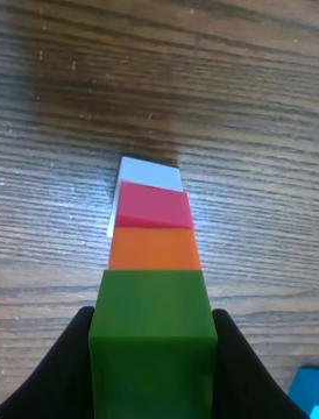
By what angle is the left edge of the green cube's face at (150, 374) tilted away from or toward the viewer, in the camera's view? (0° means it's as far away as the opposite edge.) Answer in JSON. {"direction": "away", "degrees": 1}
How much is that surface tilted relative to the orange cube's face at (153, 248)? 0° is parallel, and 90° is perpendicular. 71 deg
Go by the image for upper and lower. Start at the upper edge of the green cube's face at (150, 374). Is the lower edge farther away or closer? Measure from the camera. farther away
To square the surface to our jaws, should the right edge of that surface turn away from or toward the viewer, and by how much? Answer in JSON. {"turn": "none", "degrees": 0}
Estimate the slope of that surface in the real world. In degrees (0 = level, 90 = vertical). 15 deg
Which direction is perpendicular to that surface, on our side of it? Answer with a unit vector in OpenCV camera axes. [0.00, 0.18, -0.98]
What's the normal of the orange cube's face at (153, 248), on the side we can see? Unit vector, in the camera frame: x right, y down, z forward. [0.04, -0.87, -0.49]
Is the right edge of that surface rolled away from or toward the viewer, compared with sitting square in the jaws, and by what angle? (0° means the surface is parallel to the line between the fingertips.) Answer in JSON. {"direction": "away", "degrees": 1}
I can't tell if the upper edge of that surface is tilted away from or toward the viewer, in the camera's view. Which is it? away
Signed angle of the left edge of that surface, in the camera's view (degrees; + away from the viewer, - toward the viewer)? -3
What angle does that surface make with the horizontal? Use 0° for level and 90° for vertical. 87 deg
